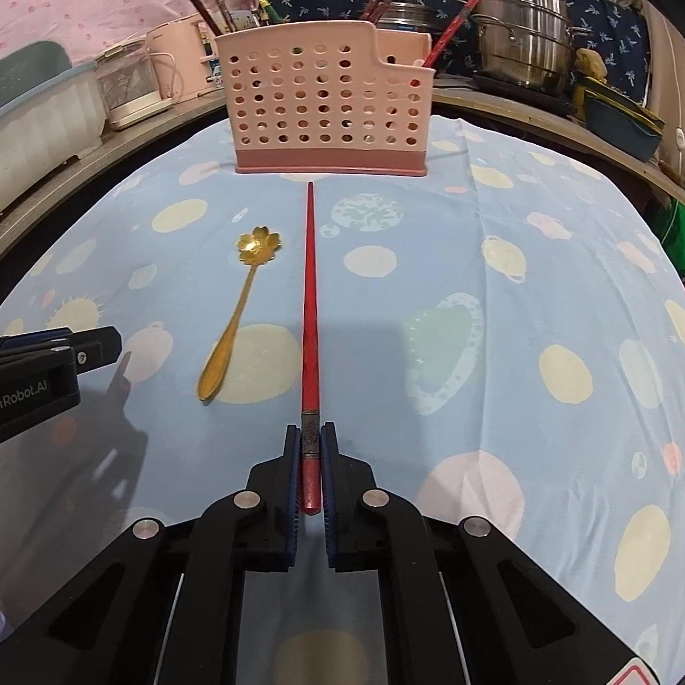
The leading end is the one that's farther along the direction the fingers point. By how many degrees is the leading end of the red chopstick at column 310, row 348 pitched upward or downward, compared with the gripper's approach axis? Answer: 39 degrees up
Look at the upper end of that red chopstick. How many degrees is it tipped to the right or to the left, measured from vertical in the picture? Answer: 0 degrees
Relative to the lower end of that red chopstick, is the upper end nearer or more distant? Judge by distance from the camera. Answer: More distant
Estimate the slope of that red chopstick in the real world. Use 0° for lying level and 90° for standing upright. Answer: 2 degrees
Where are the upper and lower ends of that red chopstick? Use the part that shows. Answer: column 310, row 182 and column 310, row 514
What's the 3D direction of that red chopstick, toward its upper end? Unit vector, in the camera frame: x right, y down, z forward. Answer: (-0.06, -0.78, 0.62)
